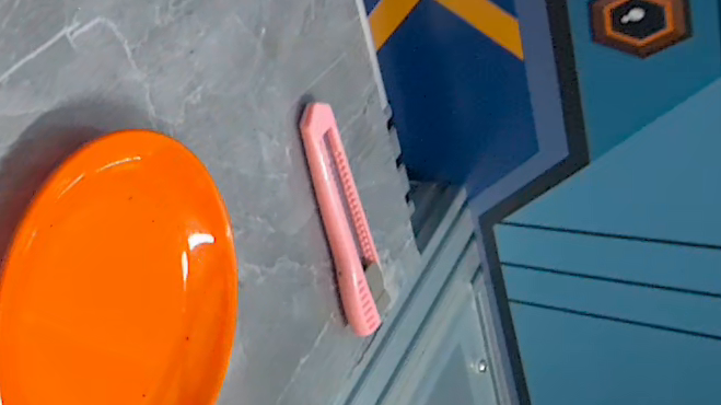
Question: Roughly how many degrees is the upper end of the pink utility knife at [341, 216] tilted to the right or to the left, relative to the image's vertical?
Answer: Left by 15°

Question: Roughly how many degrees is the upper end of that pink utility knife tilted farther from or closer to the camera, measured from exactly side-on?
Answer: Closer by 30°

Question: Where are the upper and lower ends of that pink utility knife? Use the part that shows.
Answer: [312, 103] and [373, 335]

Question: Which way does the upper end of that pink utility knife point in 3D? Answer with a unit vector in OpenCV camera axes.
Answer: (-0.19, -0.85, -0.48)

